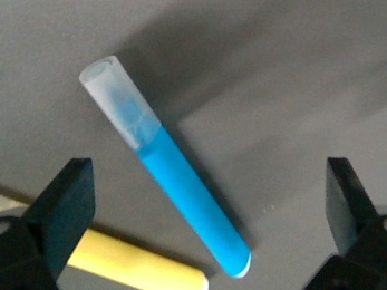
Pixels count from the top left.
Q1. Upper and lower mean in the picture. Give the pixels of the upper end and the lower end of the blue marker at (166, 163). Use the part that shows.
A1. (92, 63) and (247, 272)

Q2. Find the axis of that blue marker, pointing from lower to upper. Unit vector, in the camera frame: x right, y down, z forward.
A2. x=-0.47, y=-0.67, z=-0.58

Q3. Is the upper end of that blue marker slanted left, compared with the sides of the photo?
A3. yes

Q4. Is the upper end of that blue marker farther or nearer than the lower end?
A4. nearer

